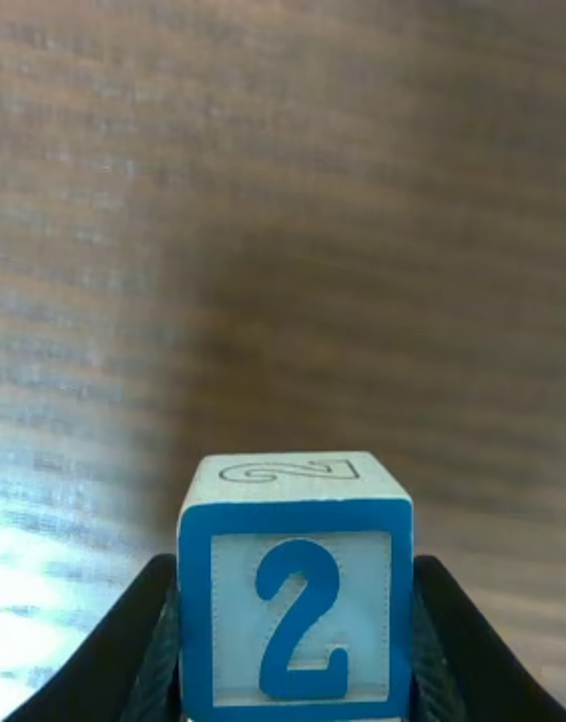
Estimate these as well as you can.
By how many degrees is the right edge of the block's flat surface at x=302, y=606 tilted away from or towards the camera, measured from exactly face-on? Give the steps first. Normal (right, down, forward): [0.07, 0.07, -1.00]
Result: 6 degrees away
